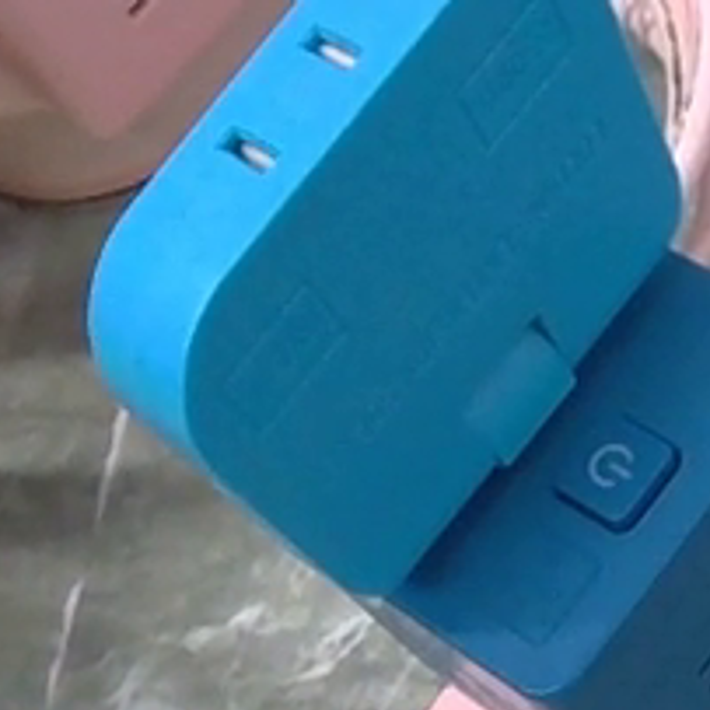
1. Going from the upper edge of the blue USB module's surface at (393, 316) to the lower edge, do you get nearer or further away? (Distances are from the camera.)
further away
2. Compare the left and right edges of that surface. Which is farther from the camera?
the right edge
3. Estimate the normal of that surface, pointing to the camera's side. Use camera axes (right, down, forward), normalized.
(0.61, 0.34, -0.71)
